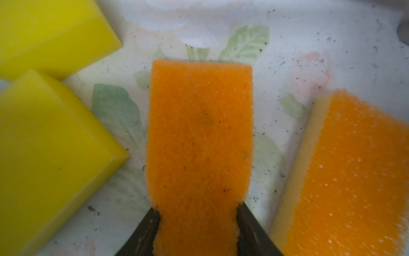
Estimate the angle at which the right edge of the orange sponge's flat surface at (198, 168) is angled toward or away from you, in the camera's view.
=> Away from me by 4 deg
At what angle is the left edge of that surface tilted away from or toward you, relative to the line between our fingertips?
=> Toward me by 4 deg
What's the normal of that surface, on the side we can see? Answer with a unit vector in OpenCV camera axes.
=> x=0.11, y=-0.11, z=-0.99
